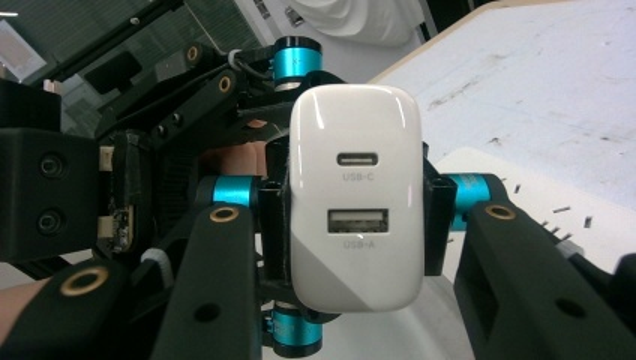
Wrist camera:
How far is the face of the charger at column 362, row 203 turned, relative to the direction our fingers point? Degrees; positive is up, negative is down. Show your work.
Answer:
Normal (right, down, forward): (0.05, 0.01, -1.00)
Fingers: (-0.01, -0.31, 0.95)
Result: 18
